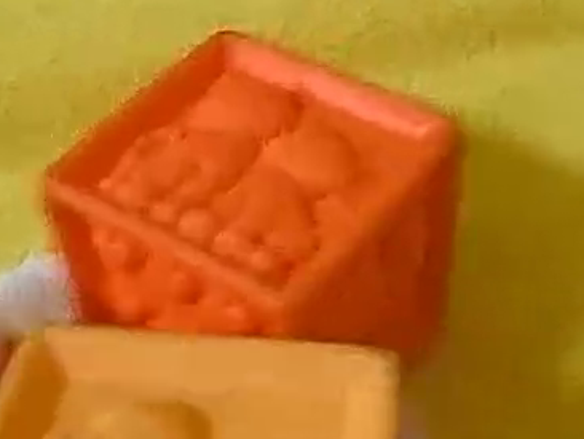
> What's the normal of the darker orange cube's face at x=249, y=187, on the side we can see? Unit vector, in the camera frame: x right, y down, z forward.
(-0.07, -0.70, -0.71)
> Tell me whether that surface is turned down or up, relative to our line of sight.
up
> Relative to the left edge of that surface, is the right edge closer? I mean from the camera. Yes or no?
yes
